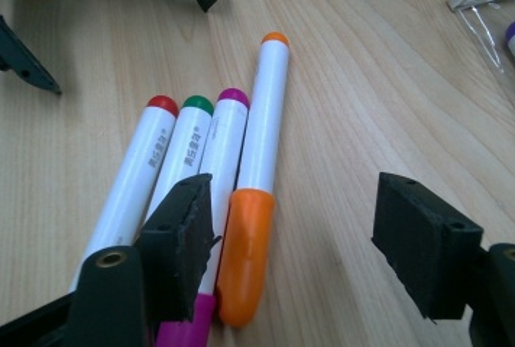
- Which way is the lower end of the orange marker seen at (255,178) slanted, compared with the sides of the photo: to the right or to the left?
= To the left
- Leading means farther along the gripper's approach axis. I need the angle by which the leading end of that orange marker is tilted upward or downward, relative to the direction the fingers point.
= Upward by 46°
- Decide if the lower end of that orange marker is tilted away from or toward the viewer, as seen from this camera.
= Toward the viewer
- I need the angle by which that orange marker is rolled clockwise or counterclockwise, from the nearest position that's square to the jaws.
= Clockwise by 10°
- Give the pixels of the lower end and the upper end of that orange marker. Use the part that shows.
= (231,325) and (278,32)
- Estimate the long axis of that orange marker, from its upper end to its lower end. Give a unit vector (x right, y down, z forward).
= [-0.14, 0.89, -0.43]
